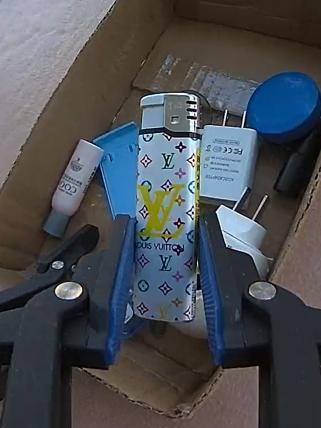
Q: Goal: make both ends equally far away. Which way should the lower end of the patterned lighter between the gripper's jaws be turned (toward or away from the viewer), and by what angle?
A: 0 degrees.
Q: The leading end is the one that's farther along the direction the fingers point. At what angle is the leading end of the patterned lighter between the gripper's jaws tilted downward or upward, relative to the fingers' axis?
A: Up by 63 degrees.
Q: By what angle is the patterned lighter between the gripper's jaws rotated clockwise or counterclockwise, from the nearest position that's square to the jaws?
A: CW by 3 degrees.
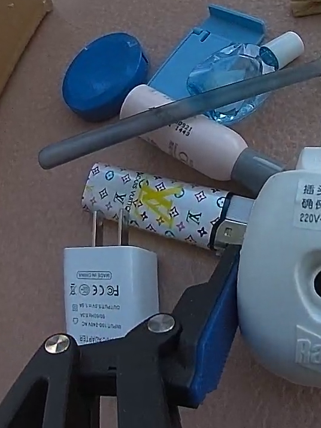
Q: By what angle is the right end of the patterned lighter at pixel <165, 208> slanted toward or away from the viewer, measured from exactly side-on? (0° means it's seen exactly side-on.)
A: Toward by 30 degrees.
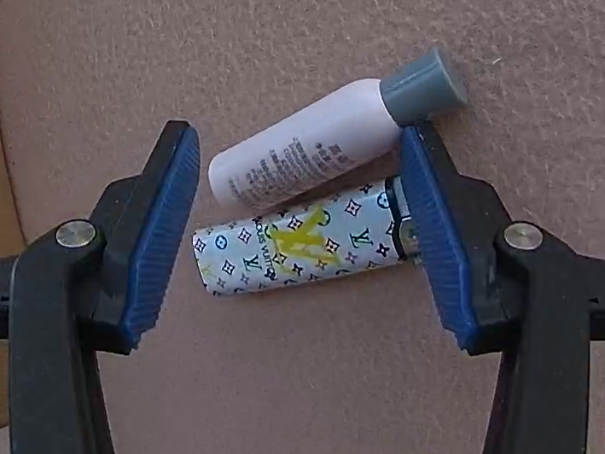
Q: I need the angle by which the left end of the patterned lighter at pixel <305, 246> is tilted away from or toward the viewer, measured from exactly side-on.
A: Away by 33 degrees.
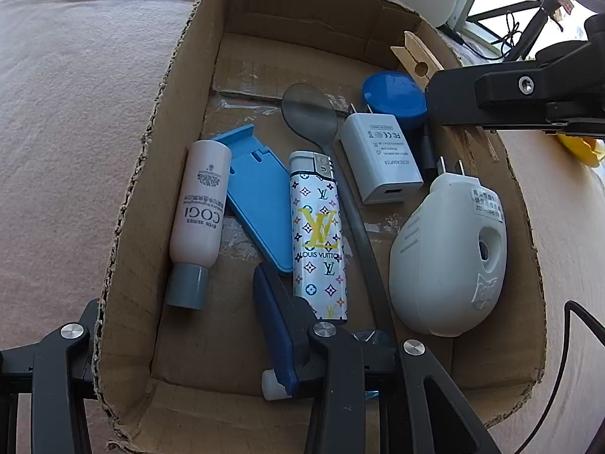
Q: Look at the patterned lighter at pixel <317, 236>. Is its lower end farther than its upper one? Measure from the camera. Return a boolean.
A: False
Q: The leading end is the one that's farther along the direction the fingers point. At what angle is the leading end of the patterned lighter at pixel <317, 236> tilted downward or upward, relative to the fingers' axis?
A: Up by 44 degrees.
